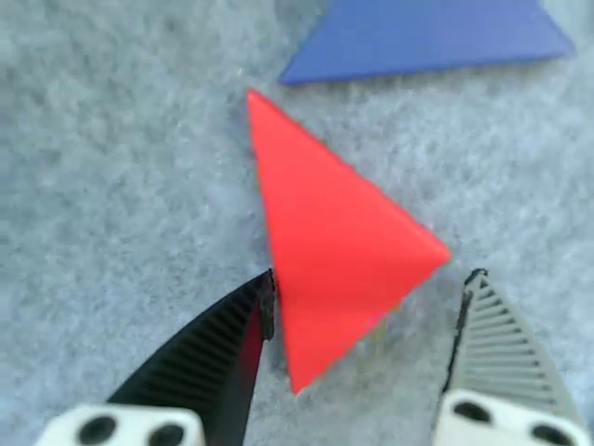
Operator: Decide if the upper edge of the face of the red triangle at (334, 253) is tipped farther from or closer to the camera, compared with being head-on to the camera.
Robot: Closer to the camera.
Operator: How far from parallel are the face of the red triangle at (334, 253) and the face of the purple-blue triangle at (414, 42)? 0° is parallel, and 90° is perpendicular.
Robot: 8°.
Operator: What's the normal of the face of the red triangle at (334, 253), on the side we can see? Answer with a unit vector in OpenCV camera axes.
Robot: x=-0.11, y=0.37, z=-0.92
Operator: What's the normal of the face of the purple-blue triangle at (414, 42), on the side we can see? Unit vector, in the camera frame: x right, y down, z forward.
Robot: x=-0.01, y=0.46, z=-0.89
